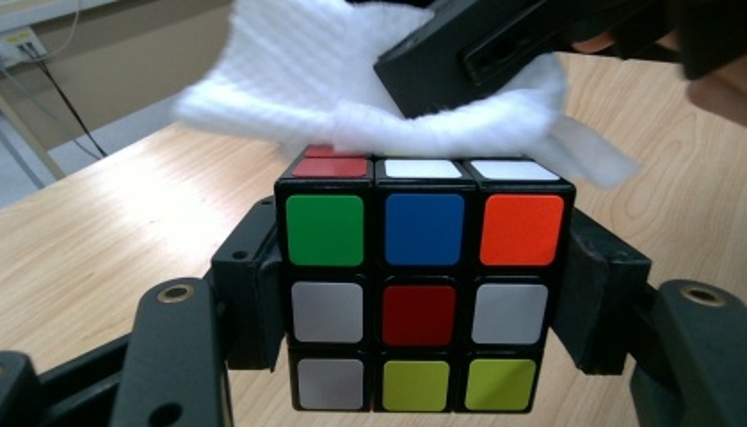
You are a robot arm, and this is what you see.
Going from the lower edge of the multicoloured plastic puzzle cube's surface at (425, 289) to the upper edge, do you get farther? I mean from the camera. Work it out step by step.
Normal (right, down, forward): x=-0.02, y=0.28, z=-0.96
Result: No

